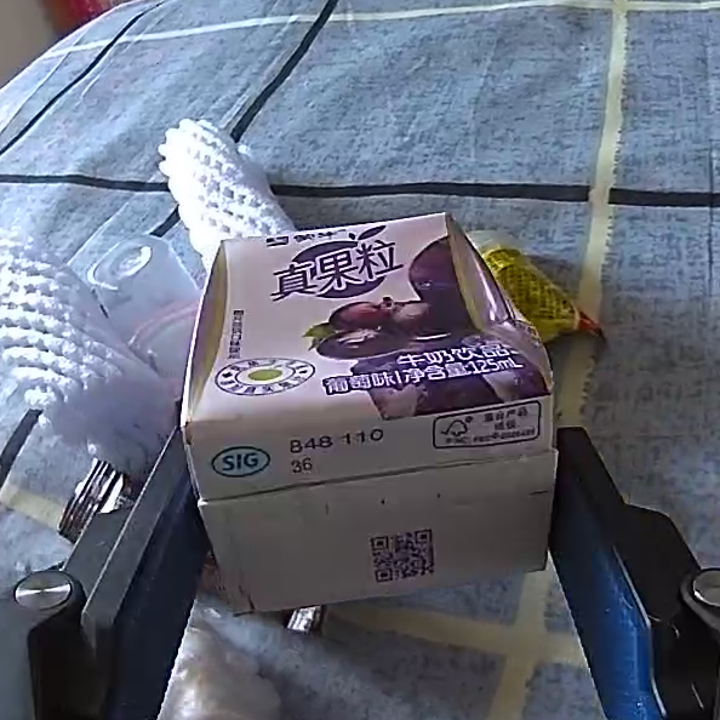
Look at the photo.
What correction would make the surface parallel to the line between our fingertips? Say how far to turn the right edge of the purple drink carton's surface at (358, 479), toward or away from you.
turn it toward me by 4 degrees

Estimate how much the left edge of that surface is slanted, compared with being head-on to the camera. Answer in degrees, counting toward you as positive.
4

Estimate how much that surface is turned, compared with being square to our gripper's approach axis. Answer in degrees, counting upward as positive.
-6

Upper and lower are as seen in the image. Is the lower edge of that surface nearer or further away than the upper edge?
further away

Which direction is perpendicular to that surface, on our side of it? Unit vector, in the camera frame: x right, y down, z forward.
[0.05, 0.47, -0.88]

